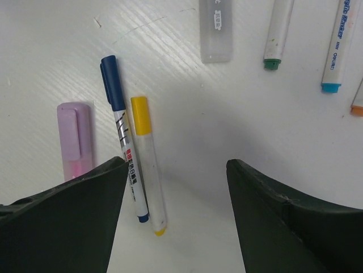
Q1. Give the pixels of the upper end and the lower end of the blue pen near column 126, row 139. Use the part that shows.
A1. column 107, row 56 and column 144, row 222

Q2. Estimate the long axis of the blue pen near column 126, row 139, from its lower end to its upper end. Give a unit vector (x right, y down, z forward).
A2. (-0.17, -0.96, -0.22)

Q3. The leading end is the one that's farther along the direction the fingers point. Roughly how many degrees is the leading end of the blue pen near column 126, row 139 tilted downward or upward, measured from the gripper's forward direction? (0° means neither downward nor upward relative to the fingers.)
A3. upward by 52°

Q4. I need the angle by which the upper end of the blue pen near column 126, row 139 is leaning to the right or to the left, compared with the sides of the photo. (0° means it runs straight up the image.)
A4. to the left by 13°

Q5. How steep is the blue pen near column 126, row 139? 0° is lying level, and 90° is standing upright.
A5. 1°

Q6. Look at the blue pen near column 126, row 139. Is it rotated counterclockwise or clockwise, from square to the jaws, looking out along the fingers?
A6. counterclockwise

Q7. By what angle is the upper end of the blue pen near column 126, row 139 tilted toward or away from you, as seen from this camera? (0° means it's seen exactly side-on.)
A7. toward me by 12°

